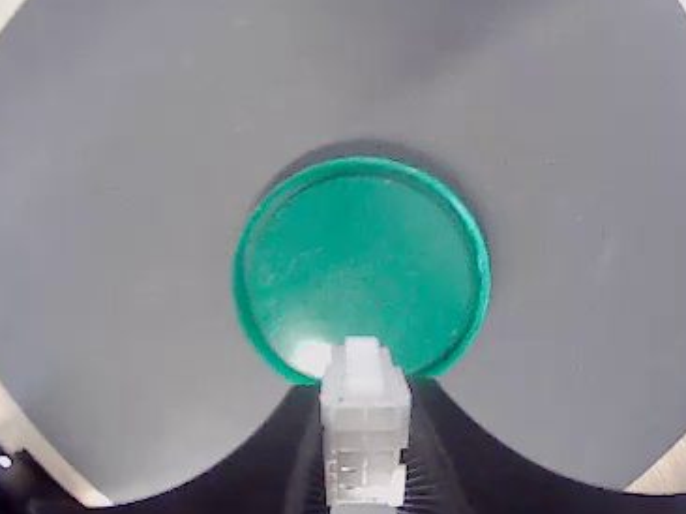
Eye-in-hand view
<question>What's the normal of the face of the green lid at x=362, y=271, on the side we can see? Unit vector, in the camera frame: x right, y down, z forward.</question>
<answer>x=0.02, y=0.17, z=-0.99</answer>
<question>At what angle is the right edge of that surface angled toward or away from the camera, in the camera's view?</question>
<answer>away by 3 degrees</answer>
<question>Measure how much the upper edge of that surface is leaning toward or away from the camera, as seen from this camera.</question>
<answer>toward by 11 degrees</answer>
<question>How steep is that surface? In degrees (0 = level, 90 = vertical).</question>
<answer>1 degree</answer>
